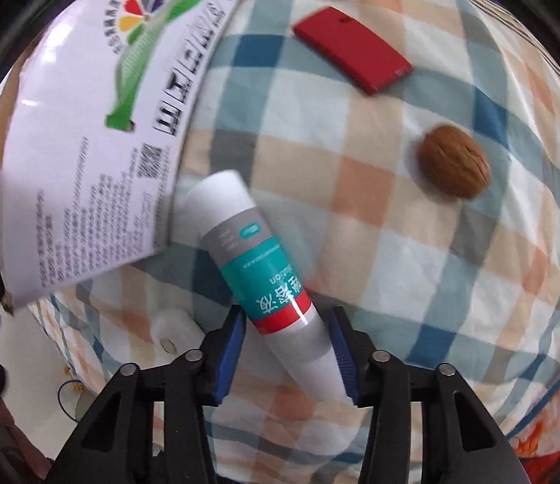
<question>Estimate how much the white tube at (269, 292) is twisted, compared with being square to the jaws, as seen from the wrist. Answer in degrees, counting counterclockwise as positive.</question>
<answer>29</answer>
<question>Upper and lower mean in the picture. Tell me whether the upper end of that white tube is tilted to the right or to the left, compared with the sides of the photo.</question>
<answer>Left</answer>
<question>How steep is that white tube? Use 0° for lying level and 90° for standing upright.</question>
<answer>0 degrees</answer>
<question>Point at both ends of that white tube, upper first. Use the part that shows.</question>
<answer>(208, 177) and (337, 403)</answer>
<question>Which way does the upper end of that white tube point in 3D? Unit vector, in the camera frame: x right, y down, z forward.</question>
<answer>[-0.47, -0.88, -0.03]</answer>
